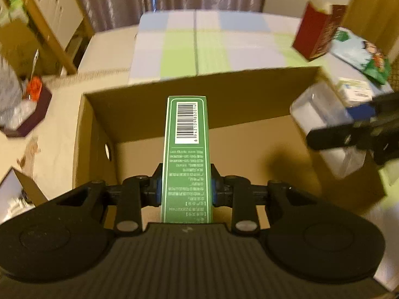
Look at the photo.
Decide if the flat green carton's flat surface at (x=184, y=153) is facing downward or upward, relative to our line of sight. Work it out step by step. Normal (right, down, forward): x=0.05, y=-0.47, z=-0.88
Result: Up
